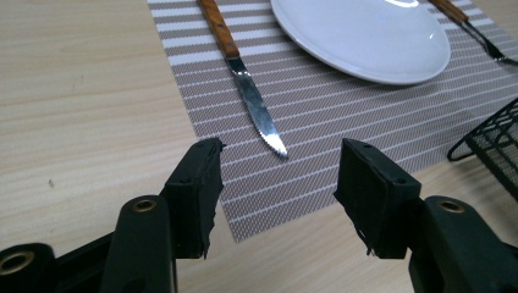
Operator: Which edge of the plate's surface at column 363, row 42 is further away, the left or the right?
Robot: The right edge.
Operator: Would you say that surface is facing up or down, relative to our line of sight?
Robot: Up.
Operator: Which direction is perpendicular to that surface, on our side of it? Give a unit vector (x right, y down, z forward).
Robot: [0.17, -0.52, -0.84]
